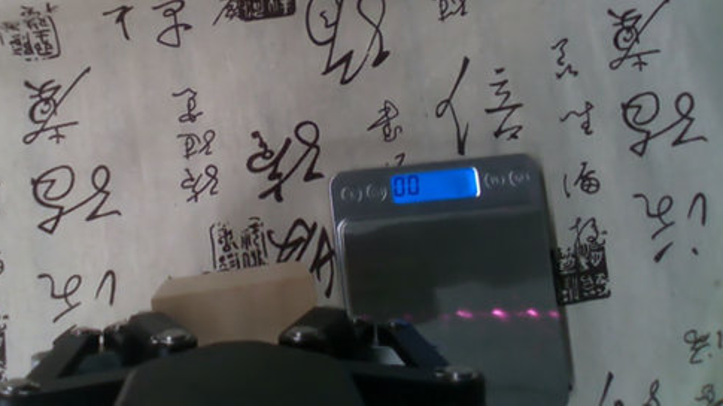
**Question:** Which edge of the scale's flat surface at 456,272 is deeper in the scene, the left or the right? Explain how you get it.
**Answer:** Normal (right, down, forward): [0.17, 0.02, -0.98]
Result: Right.

